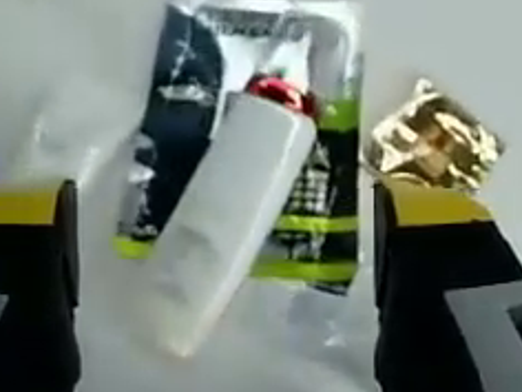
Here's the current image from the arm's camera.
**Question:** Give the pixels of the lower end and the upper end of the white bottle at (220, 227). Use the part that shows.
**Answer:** (156, 346) and (279, 104)

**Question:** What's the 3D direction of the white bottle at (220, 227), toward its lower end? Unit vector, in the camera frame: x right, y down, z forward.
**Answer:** x=-0.40, y=0.90, z=-0.13

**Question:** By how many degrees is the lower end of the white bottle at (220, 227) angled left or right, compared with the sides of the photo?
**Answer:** 27° left

